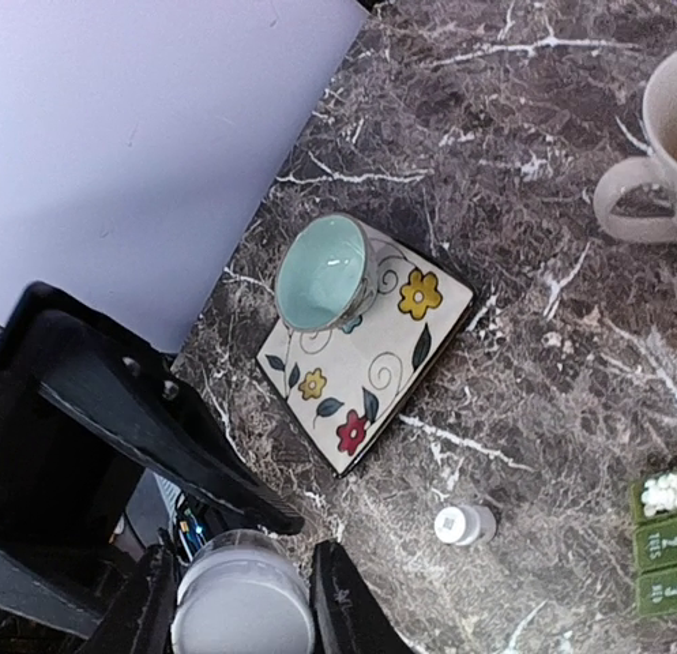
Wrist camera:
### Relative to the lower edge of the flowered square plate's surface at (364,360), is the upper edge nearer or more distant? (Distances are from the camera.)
more distant

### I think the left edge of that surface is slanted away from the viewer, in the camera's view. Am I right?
yes

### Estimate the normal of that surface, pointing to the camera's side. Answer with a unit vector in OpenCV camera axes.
[-0.65, -0.30, -0.70]

